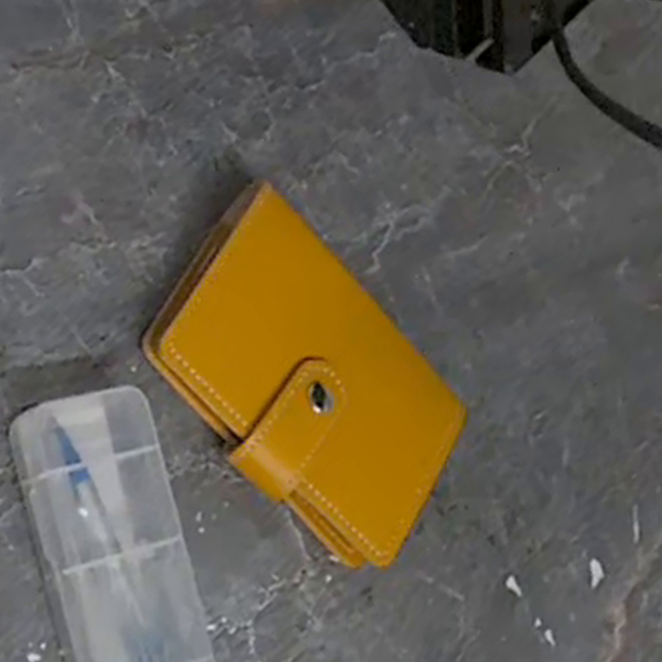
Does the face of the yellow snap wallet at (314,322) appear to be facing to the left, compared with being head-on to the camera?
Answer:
Nope.
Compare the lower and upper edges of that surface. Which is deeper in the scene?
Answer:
The upper edge.
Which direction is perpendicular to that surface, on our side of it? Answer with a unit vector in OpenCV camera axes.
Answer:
x=0.58, y=-0.27, z=-0.77
